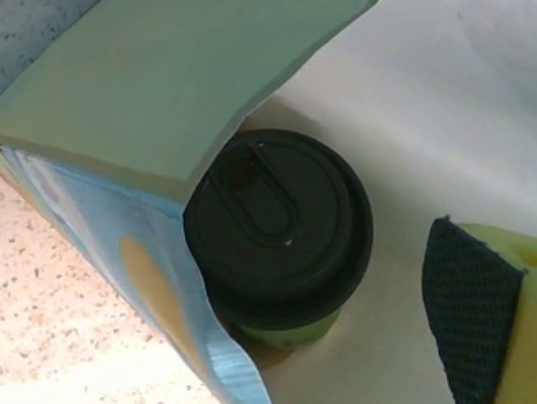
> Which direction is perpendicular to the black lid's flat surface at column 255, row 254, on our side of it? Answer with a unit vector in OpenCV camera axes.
(0.10, -0.28, -0.96)
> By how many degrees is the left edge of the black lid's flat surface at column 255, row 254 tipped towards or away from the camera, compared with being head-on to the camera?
Towards by 5 degrees.
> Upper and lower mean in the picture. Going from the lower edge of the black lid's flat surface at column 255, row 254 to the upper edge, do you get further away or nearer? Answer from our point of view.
Further away.
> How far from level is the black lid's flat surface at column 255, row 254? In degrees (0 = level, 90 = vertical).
35 degrees.
